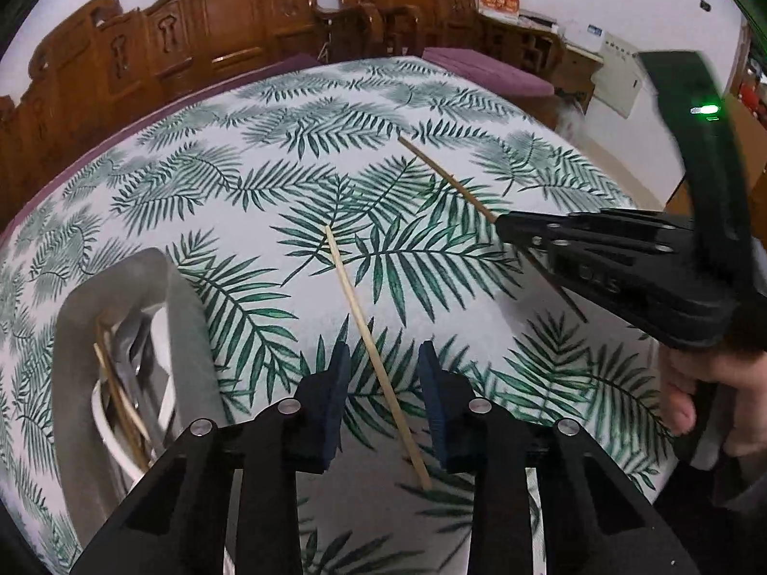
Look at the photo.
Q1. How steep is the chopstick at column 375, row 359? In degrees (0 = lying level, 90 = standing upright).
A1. 1°.

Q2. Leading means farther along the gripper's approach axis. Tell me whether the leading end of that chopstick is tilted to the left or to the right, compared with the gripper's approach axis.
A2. To the left.

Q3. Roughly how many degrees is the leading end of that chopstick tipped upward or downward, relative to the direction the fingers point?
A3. Upward by 40°.

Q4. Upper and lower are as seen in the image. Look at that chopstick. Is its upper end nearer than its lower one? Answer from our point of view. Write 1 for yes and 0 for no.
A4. 0

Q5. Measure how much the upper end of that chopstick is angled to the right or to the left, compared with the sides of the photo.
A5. To the left by 22°.

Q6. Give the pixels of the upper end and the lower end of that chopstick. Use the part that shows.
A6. column 325, row 225 and column 430, row 489

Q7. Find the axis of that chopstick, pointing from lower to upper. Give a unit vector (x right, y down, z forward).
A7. [-0.36, -0.79, 0.50]

